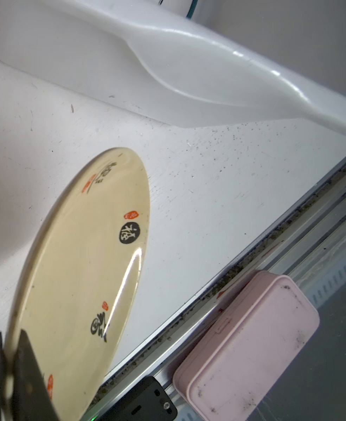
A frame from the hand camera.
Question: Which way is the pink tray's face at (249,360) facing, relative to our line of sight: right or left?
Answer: Right

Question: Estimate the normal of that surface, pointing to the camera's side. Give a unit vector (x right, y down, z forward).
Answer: (0.65, -0.01, -0.76)

